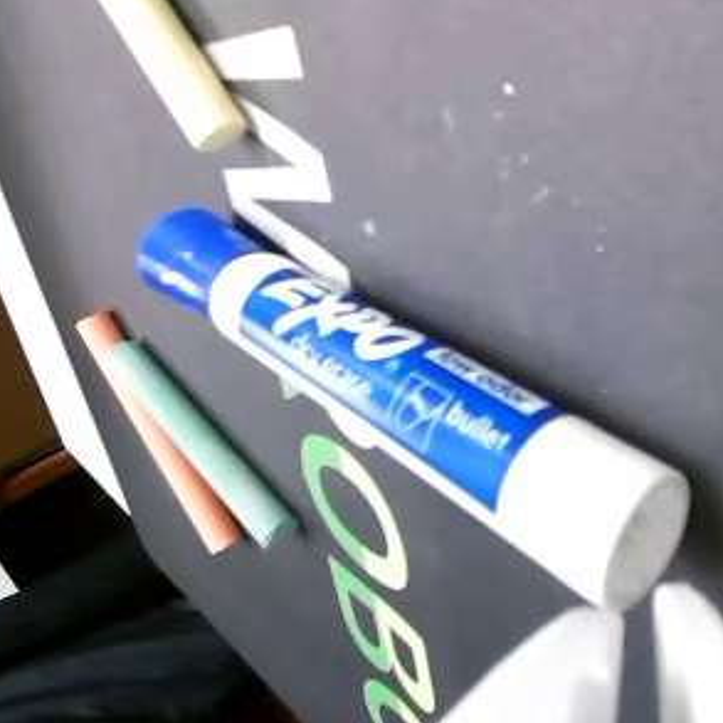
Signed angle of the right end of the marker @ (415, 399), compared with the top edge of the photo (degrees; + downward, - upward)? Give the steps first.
Ends: right (667, 563); left (150, 228)
Result: 33
